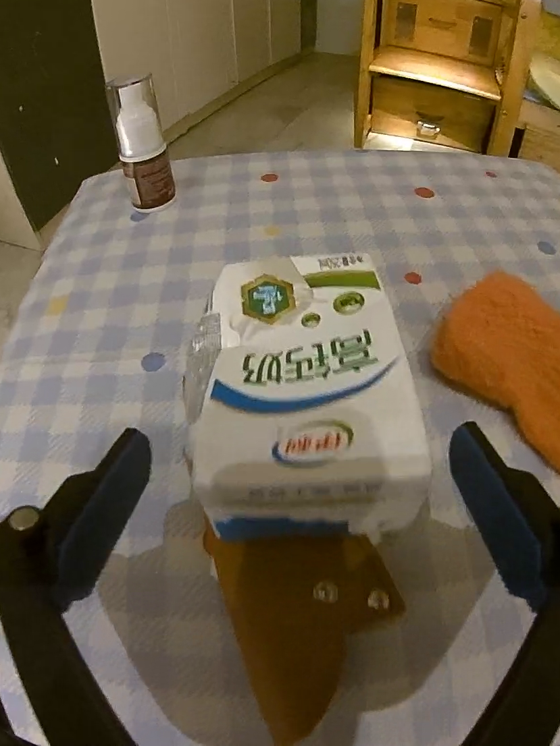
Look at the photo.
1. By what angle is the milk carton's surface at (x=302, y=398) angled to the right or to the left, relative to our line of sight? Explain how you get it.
Normal (right, down, forward): [-0.08, -0.68, -0.72]
Result: 3° to the left
